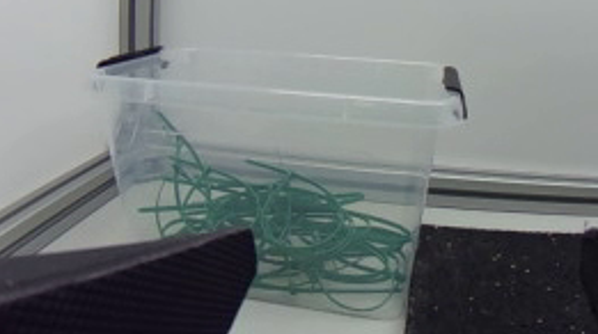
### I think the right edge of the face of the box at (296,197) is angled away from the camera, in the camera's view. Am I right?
no

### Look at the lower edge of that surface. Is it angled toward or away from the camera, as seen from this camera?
away from the camera

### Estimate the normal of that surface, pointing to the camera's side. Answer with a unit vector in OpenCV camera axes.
(-0.27, 0.43, -0.86)

